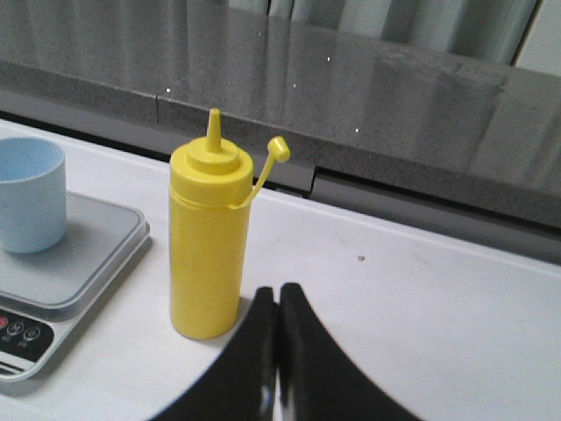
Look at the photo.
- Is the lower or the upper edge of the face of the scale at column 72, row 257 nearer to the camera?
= lower
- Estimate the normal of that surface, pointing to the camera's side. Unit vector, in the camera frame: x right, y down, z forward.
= x=0.13, y=-0.78, z=-0.61
